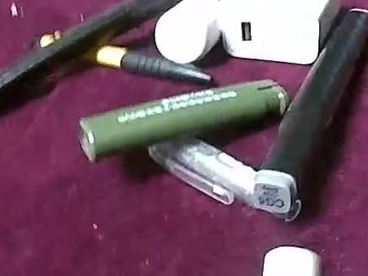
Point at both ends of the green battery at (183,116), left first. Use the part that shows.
(80,142) and (289,95)
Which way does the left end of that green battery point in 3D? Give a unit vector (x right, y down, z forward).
(-0.94, 0.21, -0.27)
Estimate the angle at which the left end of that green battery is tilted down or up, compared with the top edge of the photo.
13° down
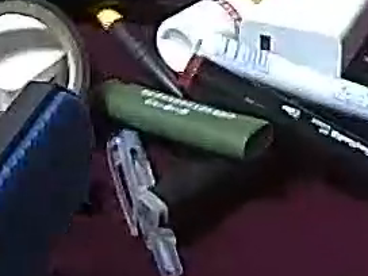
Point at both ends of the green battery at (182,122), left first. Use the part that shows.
(97,94) and (267,146)
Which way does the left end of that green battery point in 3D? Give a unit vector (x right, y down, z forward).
(-0.86, -0.25, 0.45)
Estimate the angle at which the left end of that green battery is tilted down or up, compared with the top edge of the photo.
17° up
